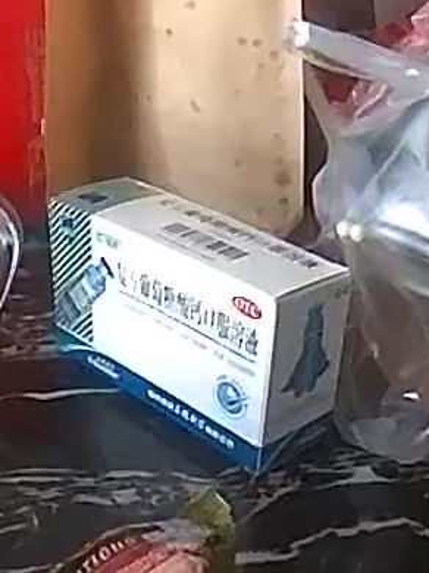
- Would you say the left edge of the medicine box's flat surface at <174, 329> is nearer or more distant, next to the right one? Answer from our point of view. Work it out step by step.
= Normal (right, down, forward): (-0.70, 0.26, -0.66)
Result: more distant
